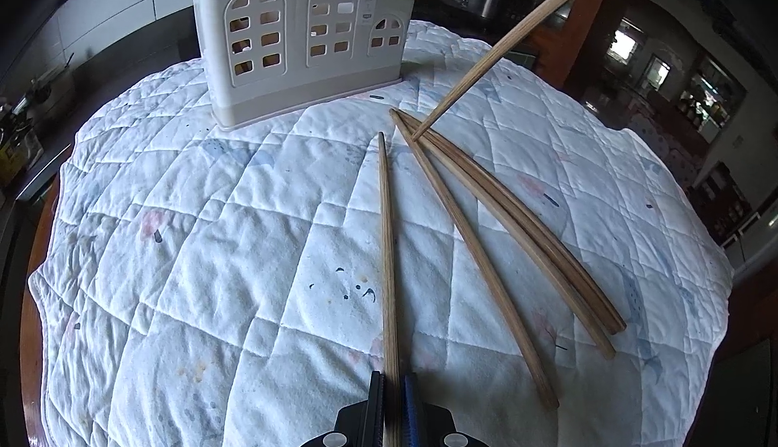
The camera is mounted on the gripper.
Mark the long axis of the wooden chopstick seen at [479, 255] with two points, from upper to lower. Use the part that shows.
[387, 111] and [552, 410]
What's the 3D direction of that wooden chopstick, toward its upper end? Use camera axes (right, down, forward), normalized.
(-0.33, -0.75, 0.58)
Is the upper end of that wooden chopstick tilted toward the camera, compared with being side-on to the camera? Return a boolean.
False
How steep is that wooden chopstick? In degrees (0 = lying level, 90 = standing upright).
1°.
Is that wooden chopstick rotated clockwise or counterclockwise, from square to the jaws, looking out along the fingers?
Counterclockwise.
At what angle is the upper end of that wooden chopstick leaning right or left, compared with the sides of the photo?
Left by 29°.
